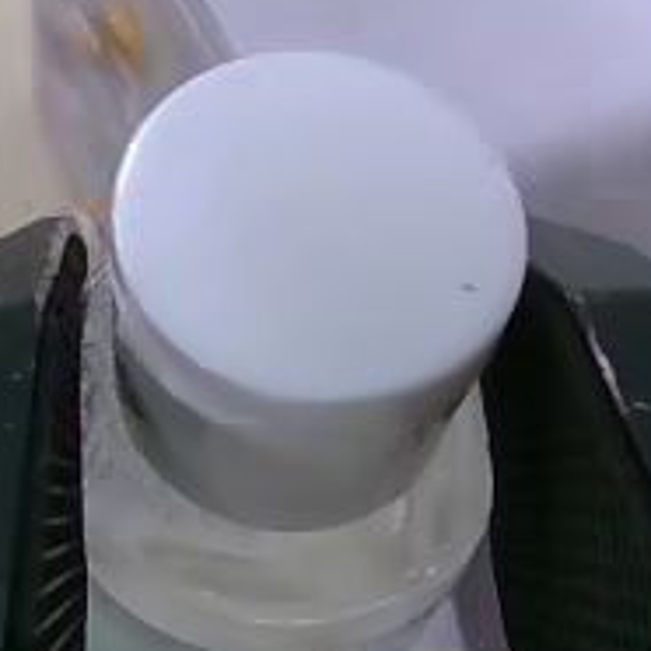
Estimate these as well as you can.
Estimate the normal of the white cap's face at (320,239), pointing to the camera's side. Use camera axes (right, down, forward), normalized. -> (0.14, -0.51, -0.85)
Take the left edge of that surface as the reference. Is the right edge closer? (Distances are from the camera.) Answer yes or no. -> No
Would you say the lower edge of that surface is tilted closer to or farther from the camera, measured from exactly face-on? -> Closer to the camera
